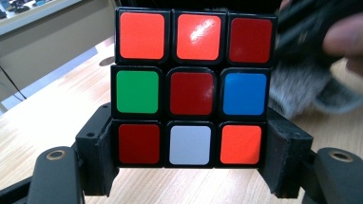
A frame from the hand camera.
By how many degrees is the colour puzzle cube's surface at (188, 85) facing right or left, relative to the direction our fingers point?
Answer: 1° left
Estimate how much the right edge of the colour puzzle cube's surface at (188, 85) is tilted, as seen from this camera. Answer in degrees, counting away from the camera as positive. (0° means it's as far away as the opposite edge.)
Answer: 7
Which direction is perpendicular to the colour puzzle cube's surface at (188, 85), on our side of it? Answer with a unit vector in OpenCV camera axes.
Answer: [0.08, 0.18, -0.98]
